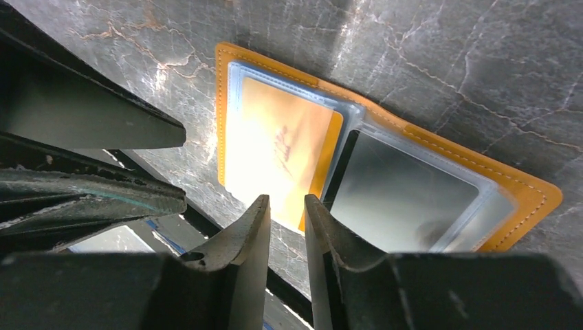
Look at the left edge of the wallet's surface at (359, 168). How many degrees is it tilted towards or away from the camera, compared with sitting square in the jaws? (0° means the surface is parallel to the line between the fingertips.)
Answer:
away by 34 deg
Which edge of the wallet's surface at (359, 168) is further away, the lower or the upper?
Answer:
lower
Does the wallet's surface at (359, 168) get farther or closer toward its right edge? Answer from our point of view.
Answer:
closer
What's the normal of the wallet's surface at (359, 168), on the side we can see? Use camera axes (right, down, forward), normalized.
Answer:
(-0.55, 0.45, -0.70)
